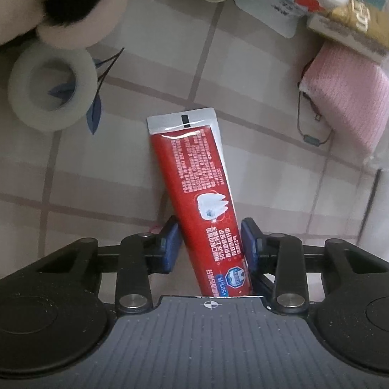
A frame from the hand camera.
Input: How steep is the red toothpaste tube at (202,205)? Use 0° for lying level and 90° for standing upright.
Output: 20°
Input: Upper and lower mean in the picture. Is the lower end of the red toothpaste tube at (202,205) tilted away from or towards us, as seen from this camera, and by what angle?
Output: Away by 6°
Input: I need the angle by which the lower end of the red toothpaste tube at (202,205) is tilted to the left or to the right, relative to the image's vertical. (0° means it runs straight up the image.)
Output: Right by 15°
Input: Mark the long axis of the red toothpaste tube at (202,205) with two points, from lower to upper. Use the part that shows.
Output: (228,301) and (177,109)
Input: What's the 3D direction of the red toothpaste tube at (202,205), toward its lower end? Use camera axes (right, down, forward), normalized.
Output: (0.25, 0.97, 0.04)
